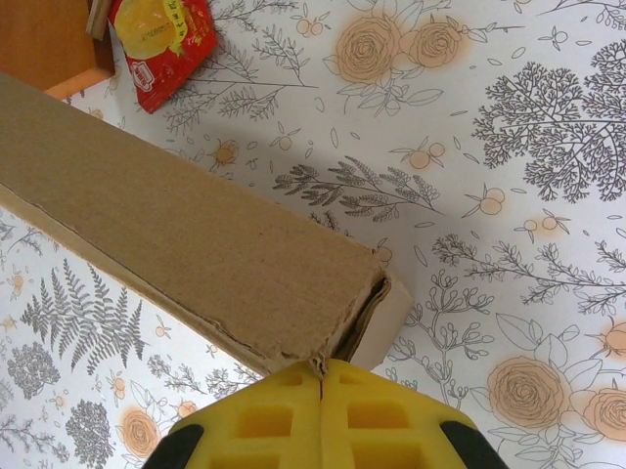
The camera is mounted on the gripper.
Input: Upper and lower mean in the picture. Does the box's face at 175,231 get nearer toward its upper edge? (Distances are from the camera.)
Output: no
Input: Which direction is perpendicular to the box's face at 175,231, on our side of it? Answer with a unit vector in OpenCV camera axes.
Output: x=-0.01, y=-0.65, z=-0.76
